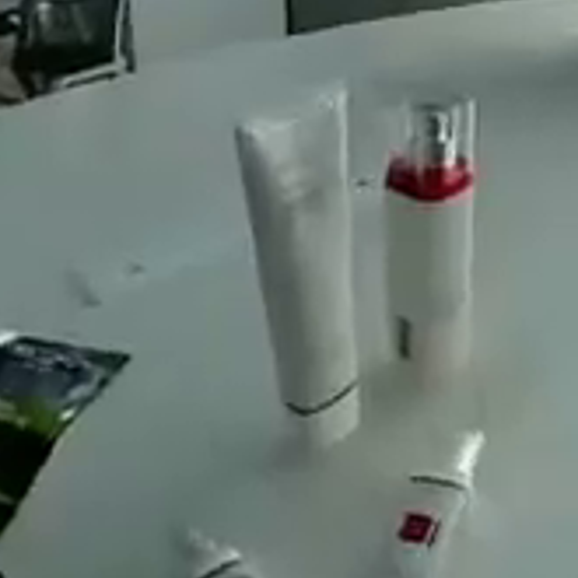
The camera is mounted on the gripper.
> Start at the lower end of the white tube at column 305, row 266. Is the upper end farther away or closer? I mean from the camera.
Closer.
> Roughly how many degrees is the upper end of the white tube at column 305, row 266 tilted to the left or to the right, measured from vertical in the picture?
7 degrees to the left.
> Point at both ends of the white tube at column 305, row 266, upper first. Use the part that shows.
column 287, row 89 and column 329, row 442
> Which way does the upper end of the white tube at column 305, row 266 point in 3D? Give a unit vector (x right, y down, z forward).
(-0.11, -0.86, -0.50)
